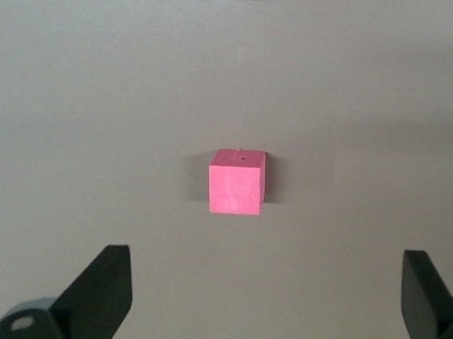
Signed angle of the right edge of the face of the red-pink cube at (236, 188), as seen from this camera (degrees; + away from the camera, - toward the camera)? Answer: -10
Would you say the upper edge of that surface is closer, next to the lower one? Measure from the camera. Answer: yes
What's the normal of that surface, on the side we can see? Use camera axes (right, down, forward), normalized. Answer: [-0.19, 0.35, -0.92]
